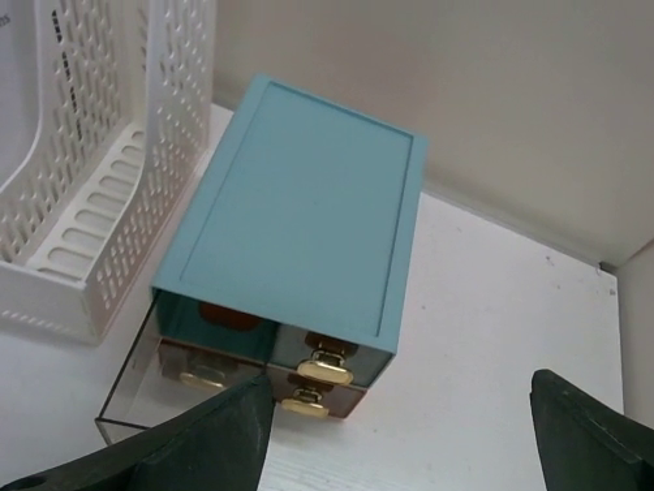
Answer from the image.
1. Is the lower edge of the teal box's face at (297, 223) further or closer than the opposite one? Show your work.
Normal (right, down, forward): x=0.23, y=-0.58, z=-0.78
Result: closer
